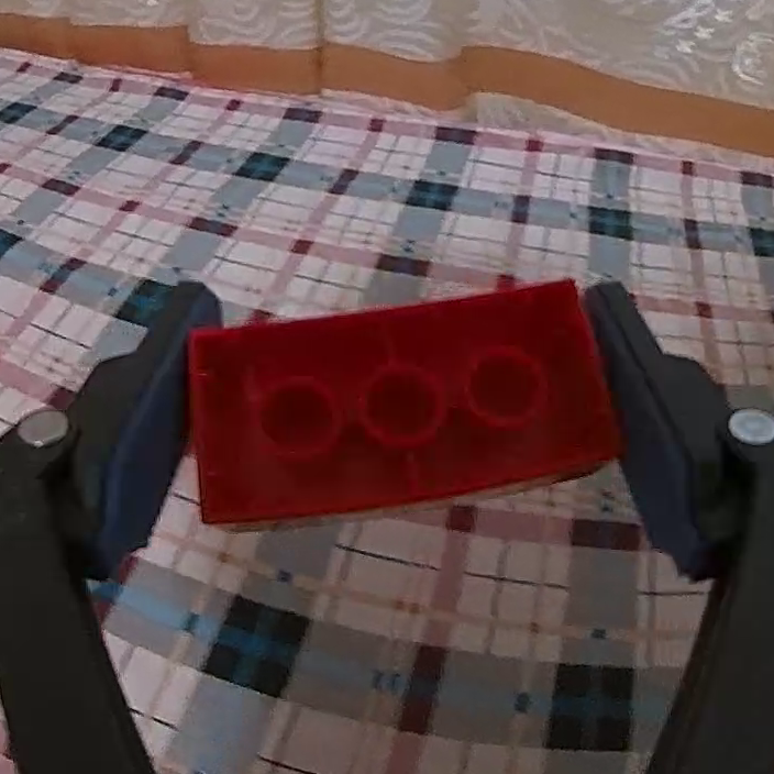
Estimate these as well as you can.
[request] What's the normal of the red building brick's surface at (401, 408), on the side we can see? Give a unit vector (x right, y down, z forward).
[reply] [0.06, -0.27, -0.96]
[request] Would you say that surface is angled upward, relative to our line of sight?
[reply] Yes
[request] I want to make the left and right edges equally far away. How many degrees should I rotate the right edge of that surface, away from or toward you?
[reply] Turn it 5 degrees toward me
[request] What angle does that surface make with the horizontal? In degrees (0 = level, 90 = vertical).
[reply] 24 degrees
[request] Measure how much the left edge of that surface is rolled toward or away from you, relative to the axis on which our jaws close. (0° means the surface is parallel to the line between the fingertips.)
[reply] 4 degrees toward
